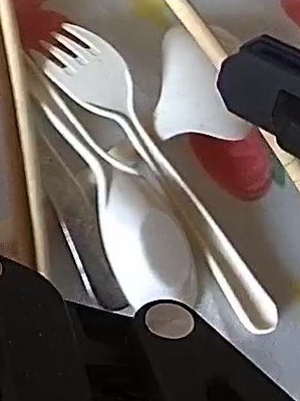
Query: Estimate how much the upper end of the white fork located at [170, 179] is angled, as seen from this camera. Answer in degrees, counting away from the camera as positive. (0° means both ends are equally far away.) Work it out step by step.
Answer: Ends: upper [59, 29]; lower [270, 332]
Axis, lower to upper (right, down, forward): x=-0.58, y=-0.78, z=-0.24
Result: -15
